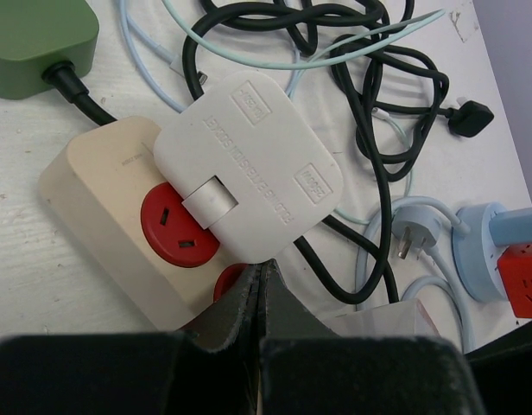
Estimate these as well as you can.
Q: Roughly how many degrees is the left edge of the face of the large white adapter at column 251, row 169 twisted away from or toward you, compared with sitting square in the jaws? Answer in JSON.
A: {"direction": "none", "degrees": 0}
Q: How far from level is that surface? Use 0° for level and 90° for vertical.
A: 42°
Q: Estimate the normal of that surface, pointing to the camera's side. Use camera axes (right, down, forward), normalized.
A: (-0.04, 0.18, -0.98)
